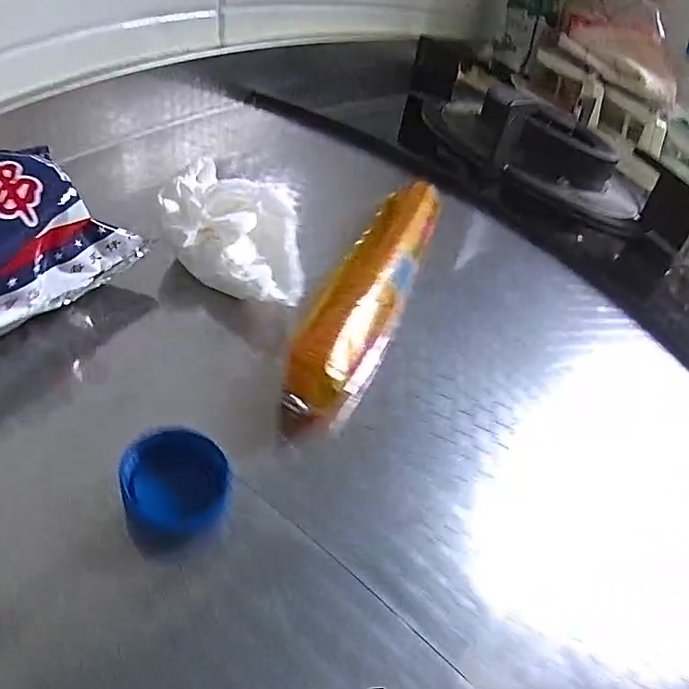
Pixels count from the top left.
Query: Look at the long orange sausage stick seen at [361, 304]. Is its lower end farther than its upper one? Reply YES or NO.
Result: NO
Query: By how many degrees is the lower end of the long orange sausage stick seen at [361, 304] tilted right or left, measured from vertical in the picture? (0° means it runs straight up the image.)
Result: left by 26 deg
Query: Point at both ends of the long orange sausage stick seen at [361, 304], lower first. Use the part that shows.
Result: [298, 429] and [420, 179]
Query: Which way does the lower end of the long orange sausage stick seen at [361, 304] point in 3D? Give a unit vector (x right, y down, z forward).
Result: (-0.32, 0.63, -0.70)
